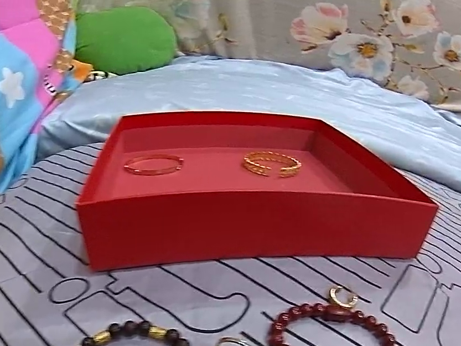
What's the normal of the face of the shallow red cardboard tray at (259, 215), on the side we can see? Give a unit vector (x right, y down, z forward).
[0.17, 0.41, -0.90]
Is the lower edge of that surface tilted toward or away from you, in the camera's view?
away from me
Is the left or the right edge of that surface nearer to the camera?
the left edge
